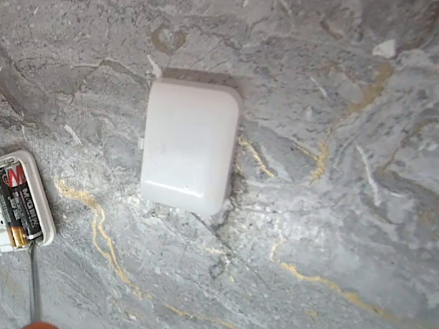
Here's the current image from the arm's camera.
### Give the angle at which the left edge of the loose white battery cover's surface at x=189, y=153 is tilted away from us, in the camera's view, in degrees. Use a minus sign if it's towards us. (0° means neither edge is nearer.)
10

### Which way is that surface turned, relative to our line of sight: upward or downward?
down

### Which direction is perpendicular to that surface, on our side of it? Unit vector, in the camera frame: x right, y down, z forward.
x=-0.11, y=0.33, z=-0.94

